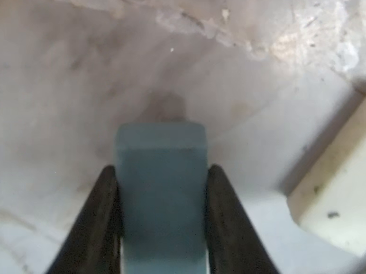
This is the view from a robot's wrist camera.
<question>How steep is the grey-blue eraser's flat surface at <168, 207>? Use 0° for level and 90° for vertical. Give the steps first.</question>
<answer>Normal (right, down, forward): (0.01, 0.49, -0.87)
Up: (-0.01, 0.62, -0.79)
Result: 9 degrees</answer>
